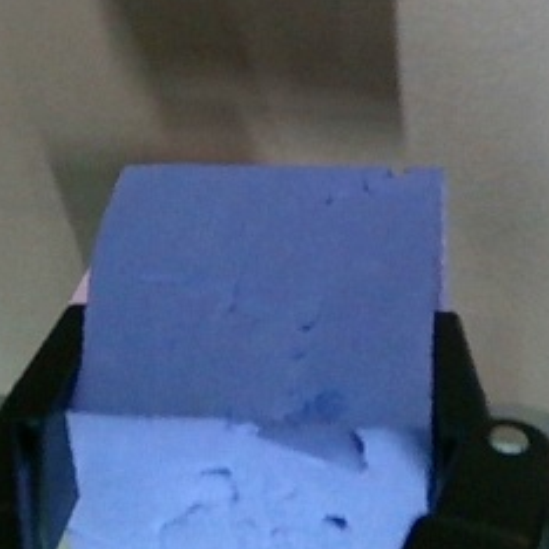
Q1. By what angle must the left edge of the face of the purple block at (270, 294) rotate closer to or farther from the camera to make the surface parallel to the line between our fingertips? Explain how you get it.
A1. Normal (right, down, forward): x=-0.10, y=-0.69, z=-0.72
Line between the fingertips: x=1.00, y=-0.01, z=-0.06
Result: turn it 3° closer to the camera

